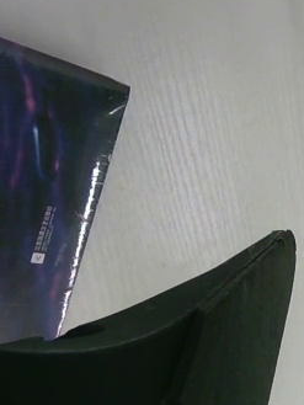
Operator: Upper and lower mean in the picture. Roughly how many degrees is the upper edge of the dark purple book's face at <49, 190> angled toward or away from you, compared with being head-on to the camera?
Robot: toward me by 2°
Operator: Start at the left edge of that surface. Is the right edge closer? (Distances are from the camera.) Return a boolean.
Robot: false
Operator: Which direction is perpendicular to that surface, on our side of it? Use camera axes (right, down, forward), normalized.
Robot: x=0.35, y=0.06, z=-0.94
